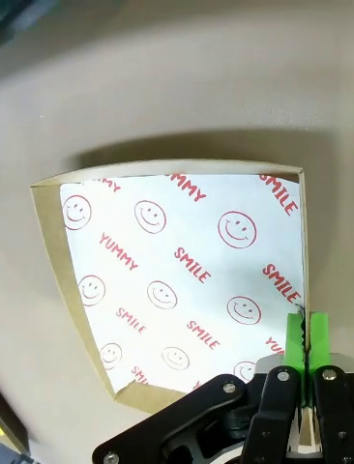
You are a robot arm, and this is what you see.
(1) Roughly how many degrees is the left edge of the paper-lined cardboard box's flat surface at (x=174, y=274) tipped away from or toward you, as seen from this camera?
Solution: 29 deg away from me
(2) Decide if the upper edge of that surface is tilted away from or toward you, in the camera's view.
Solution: toward me
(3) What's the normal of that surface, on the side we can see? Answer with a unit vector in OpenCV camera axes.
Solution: x=-0.42, y=0.39, z=-0.82
